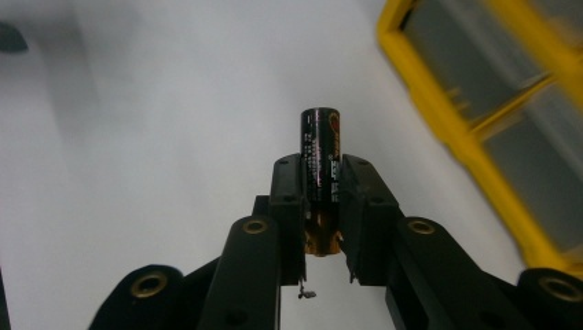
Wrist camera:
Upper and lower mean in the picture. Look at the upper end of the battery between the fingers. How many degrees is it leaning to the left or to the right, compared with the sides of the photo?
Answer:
1° to the left
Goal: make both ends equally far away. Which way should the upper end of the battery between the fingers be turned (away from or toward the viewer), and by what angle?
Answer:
turn it 3° away from the viewer
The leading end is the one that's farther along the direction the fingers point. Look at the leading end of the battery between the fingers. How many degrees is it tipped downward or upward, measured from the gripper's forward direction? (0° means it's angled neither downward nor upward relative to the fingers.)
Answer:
72° upward
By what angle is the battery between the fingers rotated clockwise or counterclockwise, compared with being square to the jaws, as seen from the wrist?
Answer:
1° counterclockwise
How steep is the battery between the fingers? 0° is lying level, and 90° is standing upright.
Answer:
19°
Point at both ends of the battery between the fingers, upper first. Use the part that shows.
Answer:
column 321, row 107 and column 322, row 255
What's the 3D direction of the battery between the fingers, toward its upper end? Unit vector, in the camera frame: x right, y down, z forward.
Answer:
x=-0.01, y=-1.00, z=0.00
